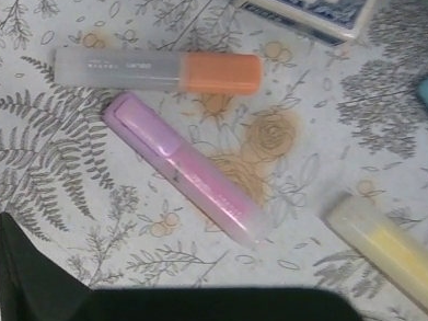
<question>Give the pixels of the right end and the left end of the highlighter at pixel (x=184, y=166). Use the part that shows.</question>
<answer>(x=264, y=238) and (x=112, y=102)</answer>
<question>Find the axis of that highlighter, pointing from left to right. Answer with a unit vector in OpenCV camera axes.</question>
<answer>(0.68, 0.67, 0.29)</answer>
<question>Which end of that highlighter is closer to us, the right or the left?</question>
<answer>The left end</answer>
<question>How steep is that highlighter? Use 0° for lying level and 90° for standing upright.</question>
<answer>2 degrees</answer>
